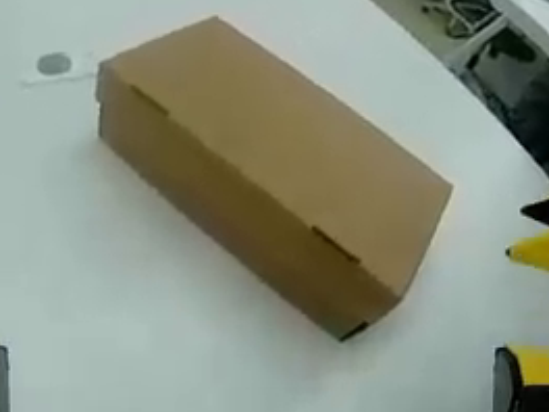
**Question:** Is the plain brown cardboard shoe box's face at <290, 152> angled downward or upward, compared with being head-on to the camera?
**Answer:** upward

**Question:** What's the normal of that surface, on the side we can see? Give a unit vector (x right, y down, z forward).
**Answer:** x=0.34, y=-0.58, z=-0.74

